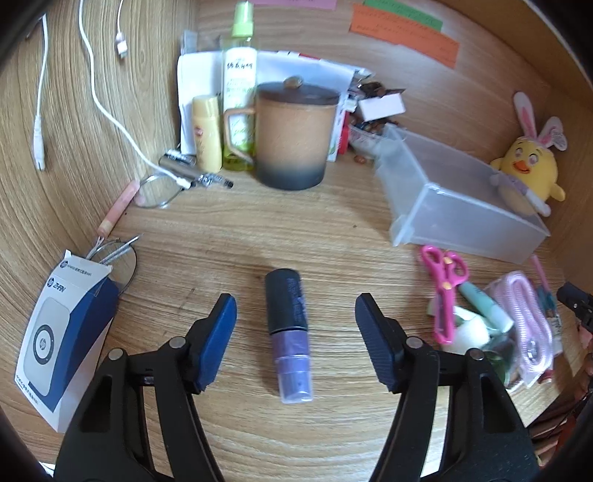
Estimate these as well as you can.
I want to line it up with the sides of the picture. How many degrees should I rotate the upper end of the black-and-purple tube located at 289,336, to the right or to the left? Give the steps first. Ends: upper 281,268; lower 298,402
Result: Turn it right by 8 deg.
